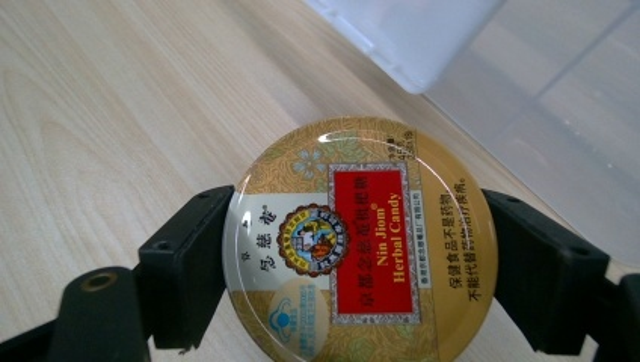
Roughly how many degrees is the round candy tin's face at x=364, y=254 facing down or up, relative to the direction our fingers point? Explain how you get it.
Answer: Normal (right, down, forward): (-0.02, -0.23, -0.97)
Fingers: (-0.01, -0.31, 0.95)
Result: 31 degrees up
